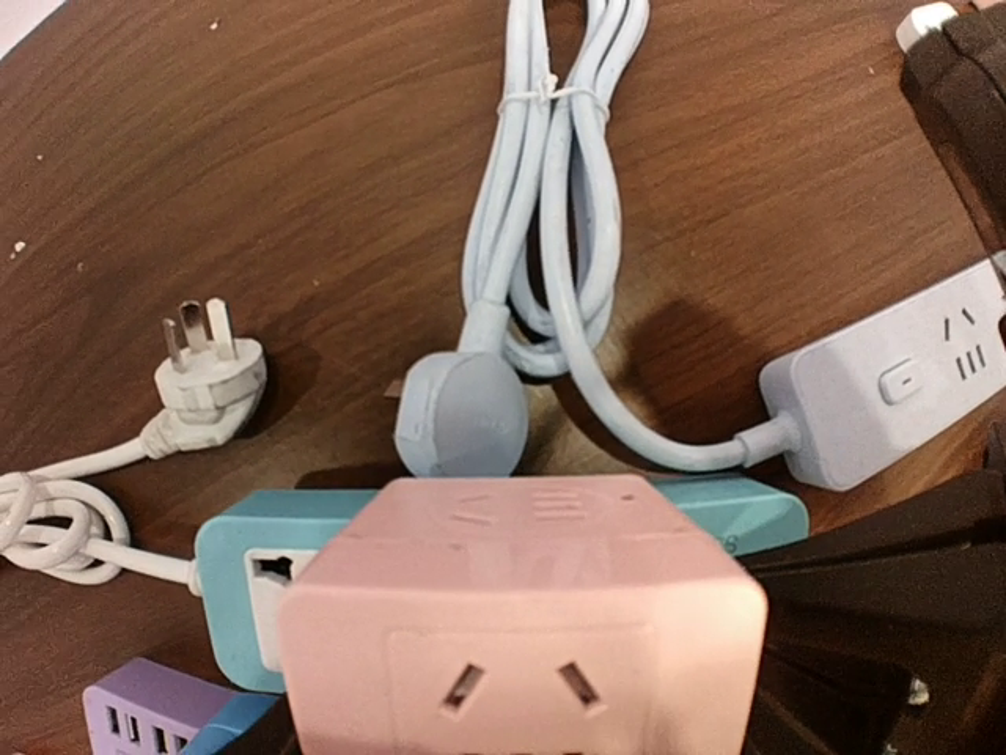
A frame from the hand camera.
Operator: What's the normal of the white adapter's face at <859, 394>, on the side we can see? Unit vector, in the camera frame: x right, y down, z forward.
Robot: x=-0.04, y=-0.11, z=-0.99
